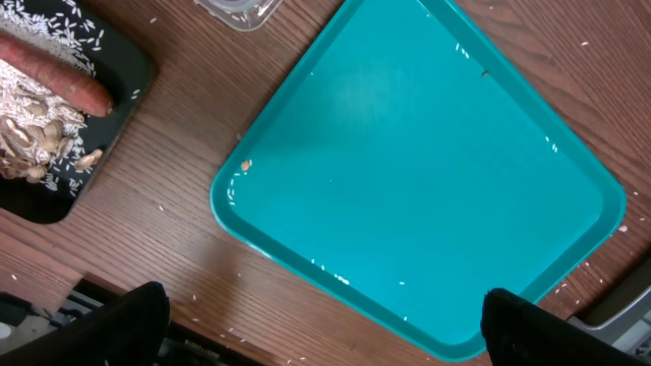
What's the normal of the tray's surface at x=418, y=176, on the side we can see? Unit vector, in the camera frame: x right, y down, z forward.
(0.12, 0.33, -0.94)

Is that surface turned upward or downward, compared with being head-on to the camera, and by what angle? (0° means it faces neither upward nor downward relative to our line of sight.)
20° down.

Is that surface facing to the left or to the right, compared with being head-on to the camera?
Right.

